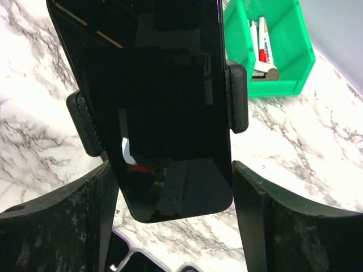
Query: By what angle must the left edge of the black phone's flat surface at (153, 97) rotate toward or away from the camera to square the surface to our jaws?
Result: turn it 6 degrees away from the camera
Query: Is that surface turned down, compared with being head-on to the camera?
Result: yes
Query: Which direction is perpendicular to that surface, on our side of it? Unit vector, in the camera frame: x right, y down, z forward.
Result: [0.10, 0.49, -0.87]
